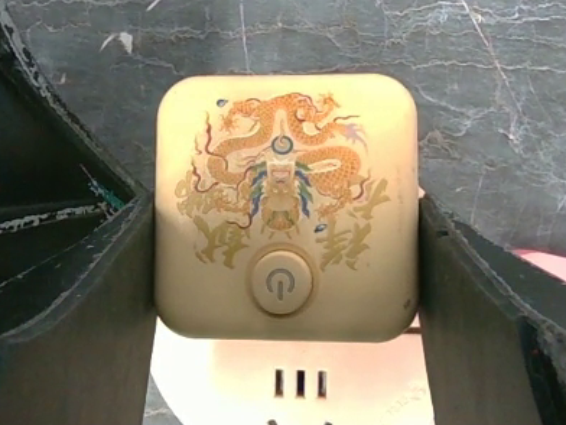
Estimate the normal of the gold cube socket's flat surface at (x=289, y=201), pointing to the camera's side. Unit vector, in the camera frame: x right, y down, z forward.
x=-0.09, y=0.00, z=-1.00
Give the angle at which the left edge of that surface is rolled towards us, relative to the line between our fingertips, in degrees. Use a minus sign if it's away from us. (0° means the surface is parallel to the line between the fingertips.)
-4
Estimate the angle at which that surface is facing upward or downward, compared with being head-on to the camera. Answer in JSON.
{"direction": "up", "degrees": 1}
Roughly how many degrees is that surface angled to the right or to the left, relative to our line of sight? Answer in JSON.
{"direction": "left", "degrees": 5}
